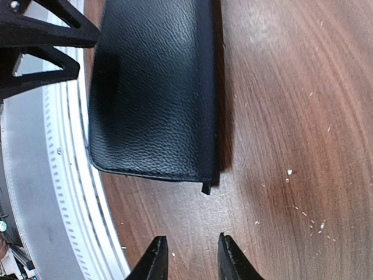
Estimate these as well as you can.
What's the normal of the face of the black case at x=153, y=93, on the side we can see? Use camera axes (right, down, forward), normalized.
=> x=-0.27, y=0.00, z=-0.96
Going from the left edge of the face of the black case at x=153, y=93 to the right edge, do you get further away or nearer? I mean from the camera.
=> Nearer.
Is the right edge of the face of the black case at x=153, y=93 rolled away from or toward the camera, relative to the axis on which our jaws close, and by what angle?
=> 14 deg toward the camera.
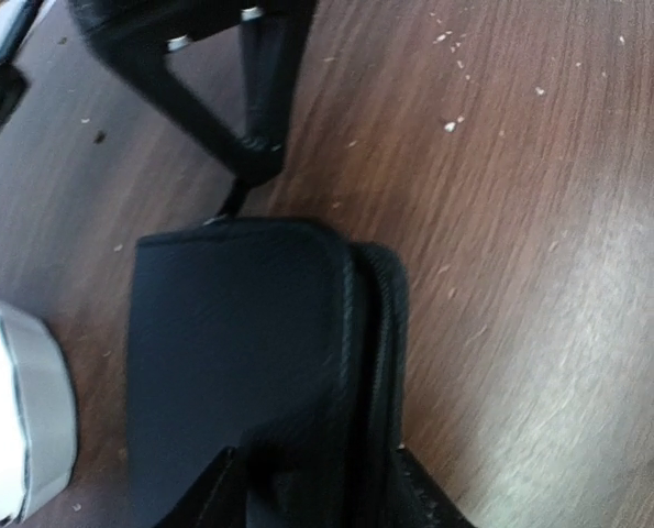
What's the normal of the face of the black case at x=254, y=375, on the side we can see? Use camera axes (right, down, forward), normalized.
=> x=-0.49, y=-0.15, z=-0.86
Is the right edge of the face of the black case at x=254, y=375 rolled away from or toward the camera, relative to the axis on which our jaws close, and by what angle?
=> 31 deg toward the camera.
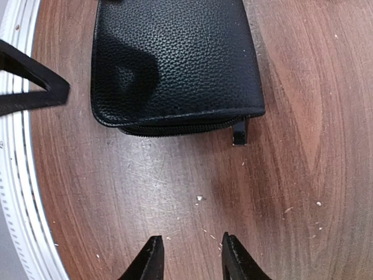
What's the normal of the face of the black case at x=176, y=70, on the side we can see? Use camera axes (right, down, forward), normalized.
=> x=-0.04, y=0.00, z=-1.00
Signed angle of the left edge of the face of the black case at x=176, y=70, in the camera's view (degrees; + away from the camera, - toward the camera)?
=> 6
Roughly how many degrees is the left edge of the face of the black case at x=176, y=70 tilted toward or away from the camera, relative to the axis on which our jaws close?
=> 1 deg away from the camera.
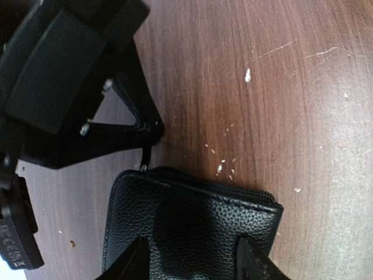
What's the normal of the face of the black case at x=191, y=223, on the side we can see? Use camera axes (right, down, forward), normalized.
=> x=-0.30, y=-0.15, z=-0.94
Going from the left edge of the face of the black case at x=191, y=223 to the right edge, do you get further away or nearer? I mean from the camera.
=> Nearer.
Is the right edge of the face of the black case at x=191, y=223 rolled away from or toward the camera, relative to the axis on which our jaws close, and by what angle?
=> 15 deg toward the camera.
